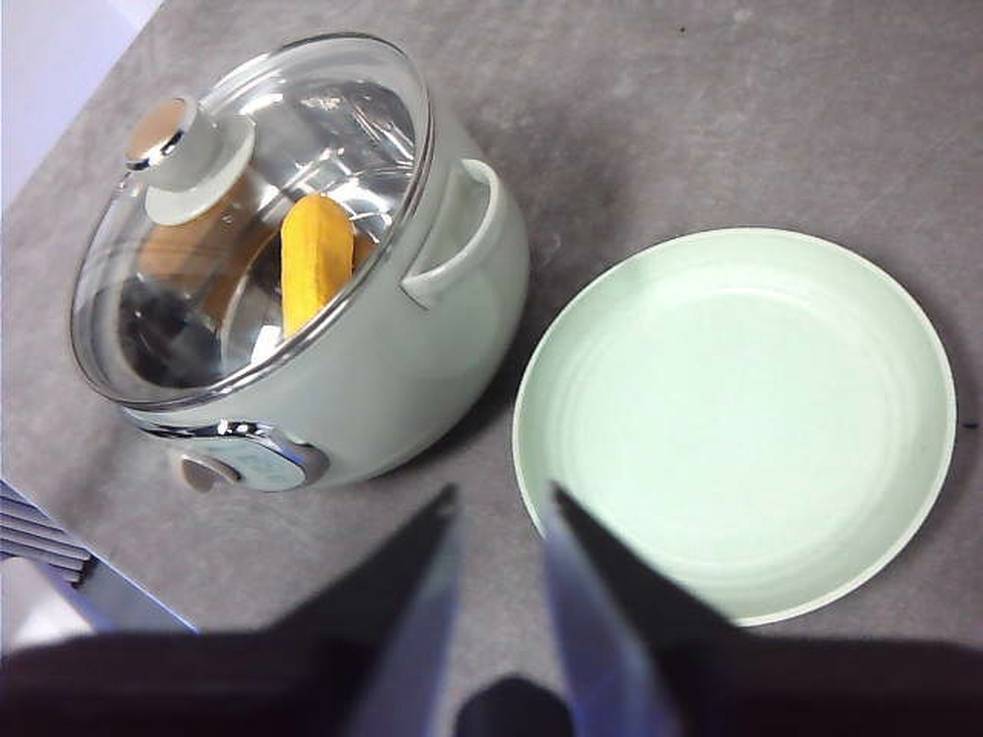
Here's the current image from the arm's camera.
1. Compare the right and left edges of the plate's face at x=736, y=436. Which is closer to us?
Right
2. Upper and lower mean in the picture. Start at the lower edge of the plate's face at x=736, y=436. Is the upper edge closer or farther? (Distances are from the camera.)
Farther
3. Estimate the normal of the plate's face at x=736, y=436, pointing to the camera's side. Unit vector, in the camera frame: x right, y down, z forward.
(-0.46, -0.42, -0.79)
